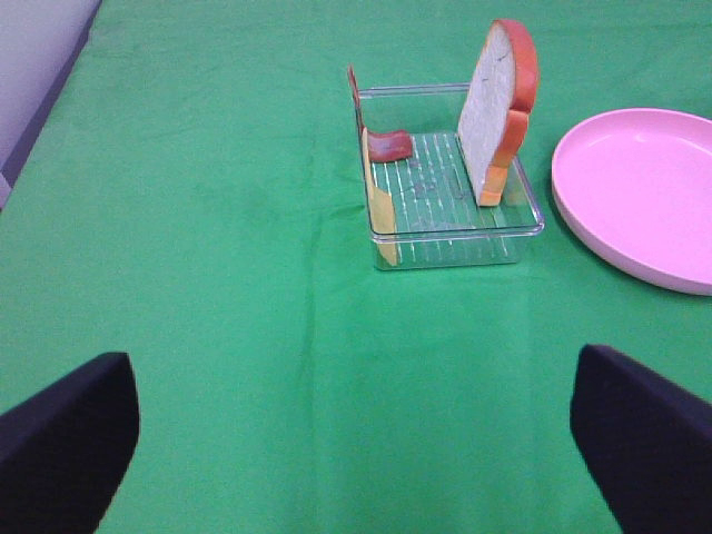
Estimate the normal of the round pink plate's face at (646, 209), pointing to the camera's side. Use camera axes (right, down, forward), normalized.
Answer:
x=0.00, y=-0.61, z=-0.79
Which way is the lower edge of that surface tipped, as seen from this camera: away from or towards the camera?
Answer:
towards
